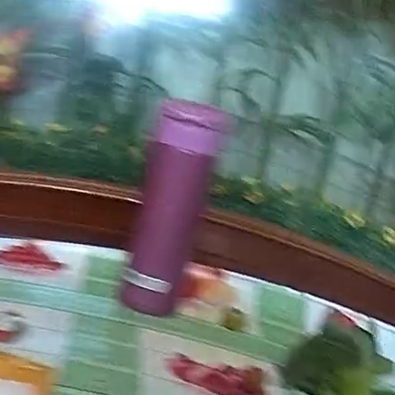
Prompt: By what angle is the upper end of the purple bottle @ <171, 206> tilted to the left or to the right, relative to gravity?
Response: 2° right

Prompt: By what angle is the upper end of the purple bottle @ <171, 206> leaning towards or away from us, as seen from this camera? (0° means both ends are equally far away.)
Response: 10° towards

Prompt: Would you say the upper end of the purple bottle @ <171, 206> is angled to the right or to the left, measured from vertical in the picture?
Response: Right

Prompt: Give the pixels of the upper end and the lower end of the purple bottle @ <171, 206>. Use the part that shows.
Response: <199, 102> and <140, 312>

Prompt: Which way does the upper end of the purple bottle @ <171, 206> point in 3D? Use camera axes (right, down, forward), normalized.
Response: [0.30, -0.94, -0.14]

